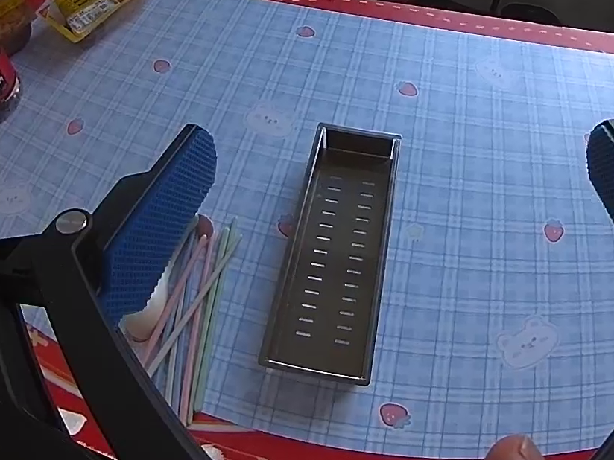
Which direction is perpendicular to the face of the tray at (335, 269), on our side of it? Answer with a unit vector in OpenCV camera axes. [-0.04, -0.40, -0.92]
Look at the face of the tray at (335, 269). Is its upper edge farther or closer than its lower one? Farther.
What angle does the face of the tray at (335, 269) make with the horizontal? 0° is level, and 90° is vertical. 1°.
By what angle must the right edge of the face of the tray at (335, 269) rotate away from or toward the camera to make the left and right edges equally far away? 0°.
